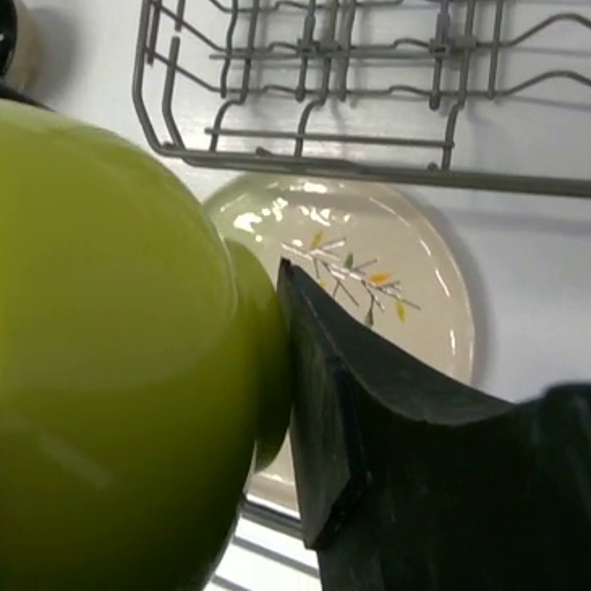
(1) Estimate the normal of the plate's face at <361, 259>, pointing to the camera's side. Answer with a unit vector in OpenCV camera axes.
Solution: x=-0.36, y=0.00, z=-0.93
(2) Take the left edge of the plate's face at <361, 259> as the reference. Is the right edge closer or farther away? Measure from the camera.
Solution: Closer
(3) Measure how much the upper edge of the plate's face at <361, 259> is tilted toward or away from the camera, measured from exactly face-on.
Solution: 3° away
